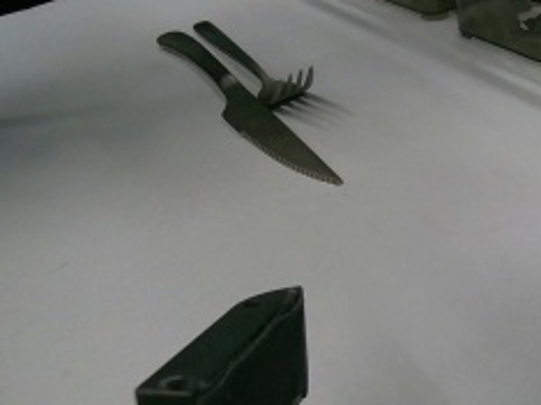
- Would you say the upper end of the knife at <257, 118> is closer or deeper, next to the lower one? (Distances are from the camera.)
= deeper
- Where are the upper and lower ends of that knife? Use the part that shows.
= <170, 27> and <330, 194>
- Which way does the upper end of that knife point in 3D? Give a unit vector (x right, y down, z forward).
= (-0.35, -0.46, 0.82)
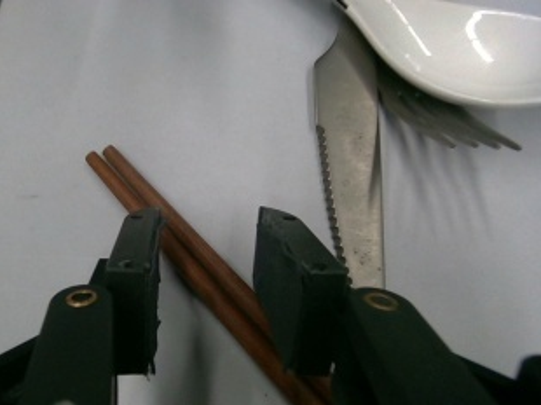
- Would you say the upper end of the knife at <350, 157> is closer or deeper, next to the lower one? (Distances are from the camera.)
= deeper
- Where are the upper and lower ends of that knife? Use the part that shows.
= <339, 19> and <360, 287>
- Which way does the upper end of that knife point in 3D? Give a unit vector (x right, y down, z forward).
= (-0.01, -0.95, 0.32)
